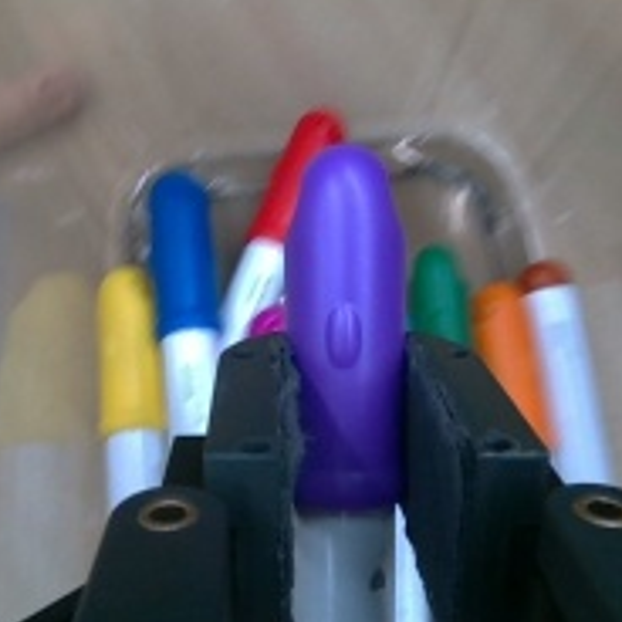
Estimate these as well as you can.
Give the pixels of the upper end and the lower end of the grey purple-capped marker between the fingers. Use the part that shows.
<346, 146> and <351, 509>
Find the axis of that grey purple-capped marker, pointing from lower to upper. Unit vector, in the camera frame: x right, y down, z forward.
x=0.01, y=-0.91, z=0.41
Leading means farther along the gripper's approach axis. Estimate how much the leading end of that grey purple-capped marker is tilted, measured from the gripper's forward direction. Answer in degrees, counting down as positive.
-50
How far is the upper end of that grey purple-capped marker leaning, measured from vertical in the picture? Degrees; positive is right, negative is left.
-1
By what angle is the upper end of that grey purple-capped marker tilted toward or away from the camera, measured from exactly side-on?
24 degrees away
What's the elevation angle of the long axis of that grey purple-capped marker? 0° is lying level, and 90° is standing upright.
7 degrees
